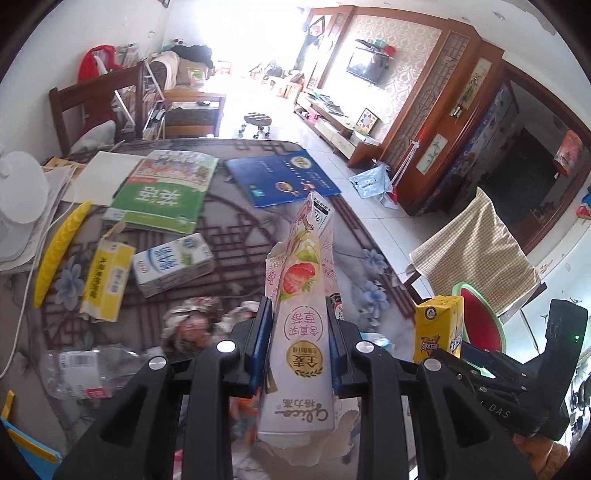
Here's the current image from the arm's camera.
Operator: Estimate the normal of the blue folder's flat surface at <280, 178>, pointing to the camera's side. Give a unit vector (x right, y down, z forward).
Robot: x=0.32, y=-0.63, z=-0.71
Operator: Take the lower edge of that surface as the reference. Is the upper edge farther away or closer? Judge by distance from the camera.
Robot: farther away
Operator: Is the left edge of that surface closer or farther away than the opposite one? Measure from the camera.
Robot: closer
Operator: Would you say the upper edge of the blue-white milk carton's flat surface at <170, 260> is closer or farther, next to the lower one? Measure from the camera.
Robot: farther
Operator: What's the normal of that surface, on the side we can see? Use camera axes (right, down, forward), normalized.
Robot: x=0.30, y=-0.65, z=-0.70
